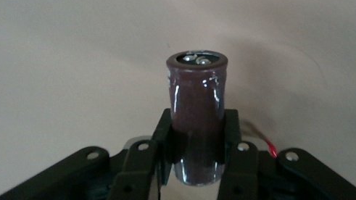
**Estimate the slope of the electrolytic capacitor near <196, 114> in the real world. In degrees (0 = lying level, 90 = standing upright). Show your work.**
Ends: upper <194, 51>; lower <199, 185>
Axis, lower to upper (right, down, forward): [-0.06, -0.91, -0.41]
Up: [-0.27, 0.44, -0.86]
Result: 2°

